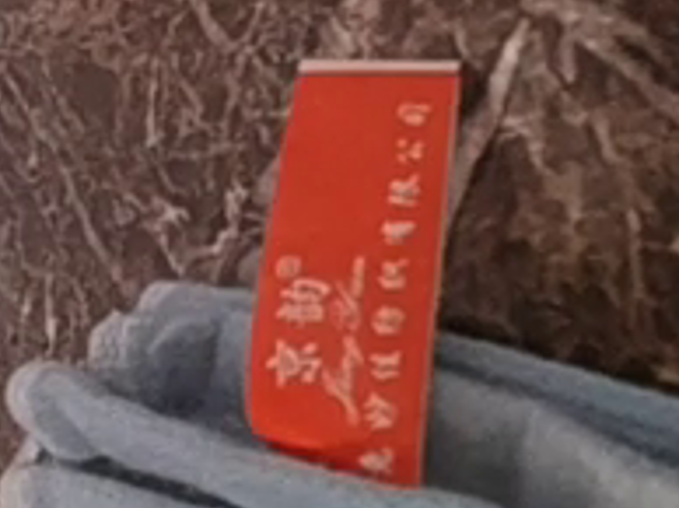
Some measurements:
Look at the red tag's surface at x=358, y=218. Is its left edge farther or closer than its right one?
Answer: Farther.
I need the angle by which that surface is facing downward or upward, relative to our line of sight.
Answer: Up by 25°.
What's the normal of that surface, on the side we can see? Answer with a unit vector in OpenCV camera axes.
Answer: x=-0.31, y=-0.38, z=-0.87
